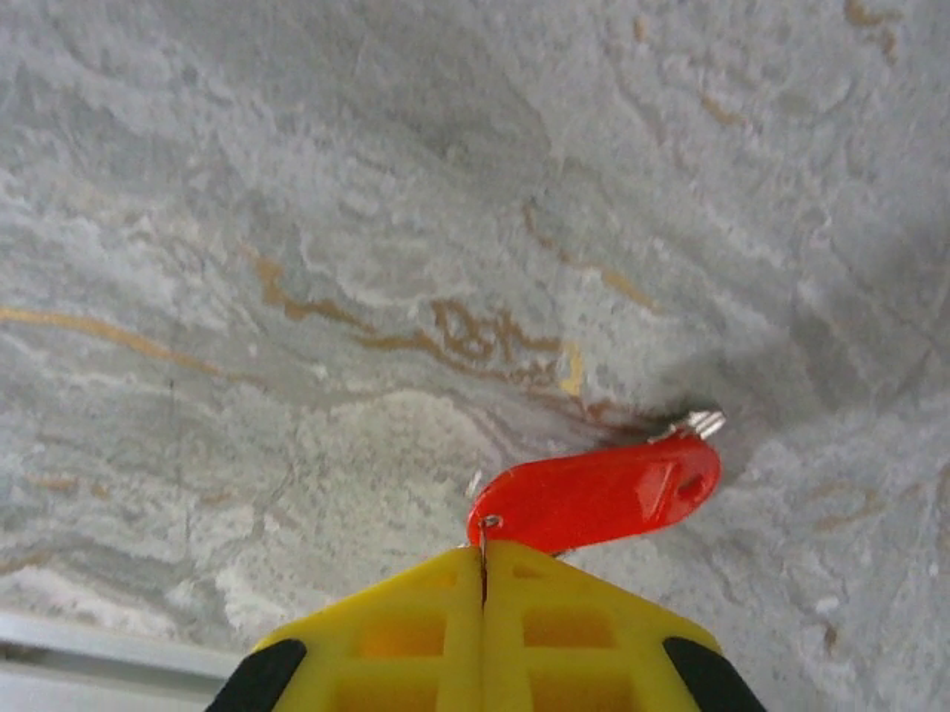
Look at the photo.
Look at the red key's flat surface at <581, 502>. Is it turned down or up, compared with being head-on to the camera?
Down
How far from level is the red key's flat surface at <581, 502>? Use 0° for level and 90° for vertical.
4 deg
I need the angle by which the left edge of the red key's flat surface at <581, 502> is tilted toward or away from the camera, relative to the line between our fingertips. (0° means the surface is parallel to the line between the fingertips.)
2 deg toward
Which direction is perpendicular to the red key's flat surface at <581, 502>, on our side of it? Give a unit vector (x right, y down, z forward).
(0.04, 0.41, -0.91)
